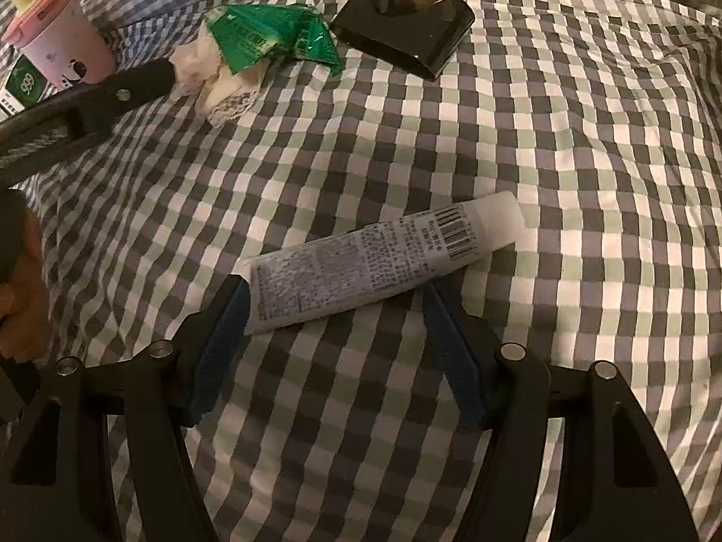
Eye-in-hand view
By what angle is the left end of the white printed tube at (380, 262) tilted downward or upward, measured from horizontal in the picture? 18 degrees down.
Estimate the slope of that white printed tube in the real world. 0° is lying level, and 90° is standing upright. 1 degree.
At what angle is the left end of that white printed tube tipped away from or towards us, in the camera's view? 5 degrees away.
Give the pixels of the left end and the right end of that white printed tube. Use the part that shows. (235, 304) and (521, 210)
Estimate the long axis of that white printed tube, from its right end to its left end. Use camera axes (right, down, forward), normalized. [-0.95, 0.30, 0.13]
